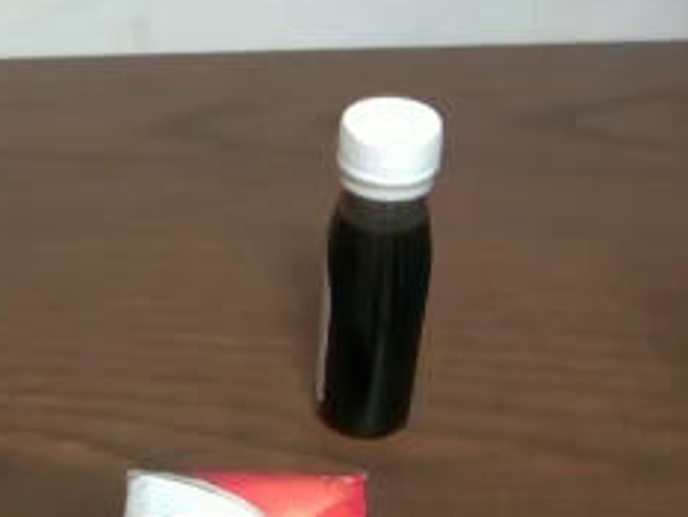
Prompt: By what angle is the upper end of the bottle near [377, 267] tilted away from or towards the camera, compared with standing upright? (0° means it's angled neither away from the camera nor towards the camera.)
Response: 4 deg away from the camera

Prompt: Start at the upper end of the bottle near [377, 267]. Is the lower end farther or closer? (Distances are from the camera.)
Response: farther

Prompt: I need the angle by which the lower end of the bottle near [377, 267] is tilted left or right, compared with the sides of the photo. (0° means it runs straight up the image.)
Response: 9 deg left

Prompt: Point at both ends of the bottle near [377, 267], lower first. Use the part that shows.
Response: [351, 435] and [402, 98]

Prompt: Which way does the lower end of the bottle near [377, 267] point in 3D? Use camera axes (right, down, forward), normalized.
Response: x=-0.10, y=0.84, z=0.53

